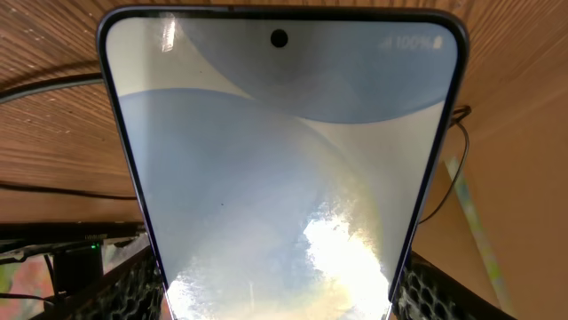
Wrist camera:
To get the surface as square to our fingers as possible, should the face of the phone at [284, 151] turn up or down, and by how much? Turn it 2 degrees up
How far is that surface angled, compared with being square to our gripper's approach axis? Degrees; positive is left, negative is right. 0
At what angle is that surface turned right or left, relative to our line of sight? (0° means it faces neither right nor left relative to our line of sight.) 1 degree left
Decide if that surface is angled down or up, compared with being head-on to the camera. Down
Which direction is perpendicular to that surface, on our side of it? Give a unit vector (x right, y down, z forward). [-0.01, 0.46, -0.89]
